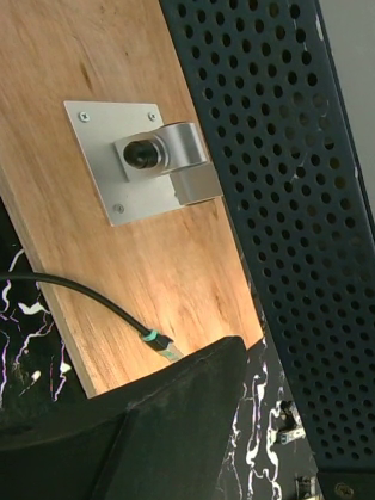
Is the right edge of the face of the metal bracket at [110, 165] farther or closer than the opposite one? Farther.
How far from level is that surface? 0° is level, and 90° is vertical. 3 degrees.
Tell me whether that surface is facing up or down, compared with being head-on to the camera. Up.
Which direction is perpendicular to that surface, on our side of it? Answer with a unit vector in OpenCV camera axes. (0.72, -0.17, -0.67)
